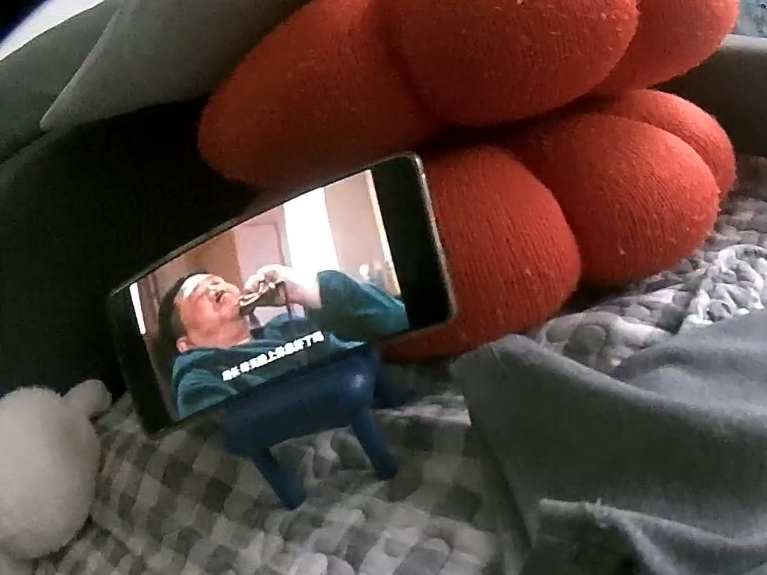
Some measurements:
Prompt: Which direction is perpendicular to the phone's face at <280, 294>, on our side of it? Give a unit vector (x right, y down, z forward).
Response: (-0.22, 0.00, -0.98)

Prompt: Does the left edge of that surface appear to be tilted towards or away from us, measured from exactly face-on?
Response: away from us

